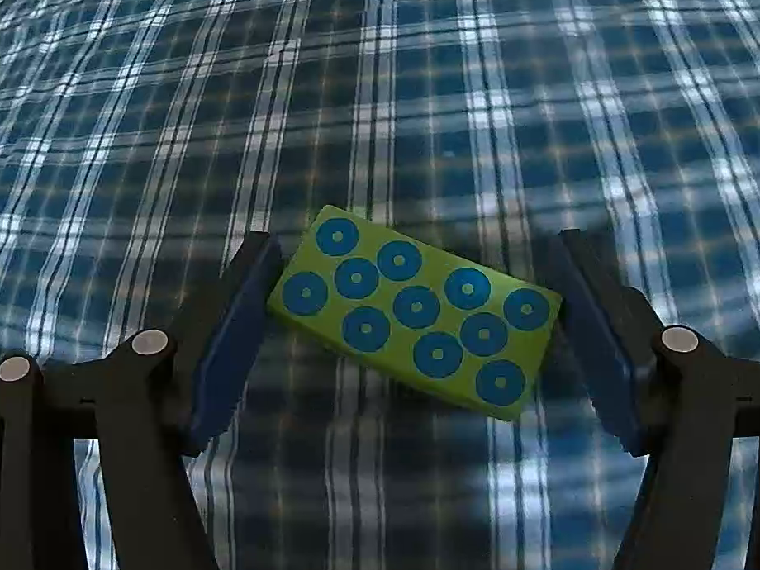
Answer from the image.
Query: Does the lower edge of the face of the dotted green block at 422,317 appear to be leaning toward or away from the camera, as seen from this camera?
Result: Toward
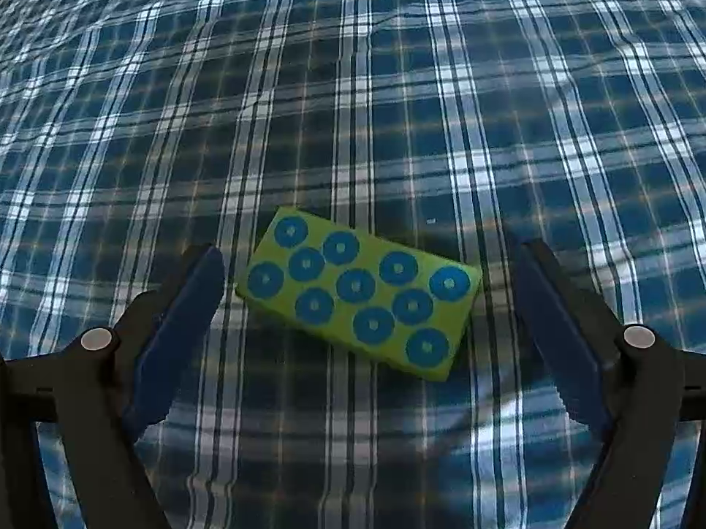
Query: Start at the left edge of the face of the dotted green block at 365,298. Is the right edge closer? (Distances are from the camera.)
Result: Yes
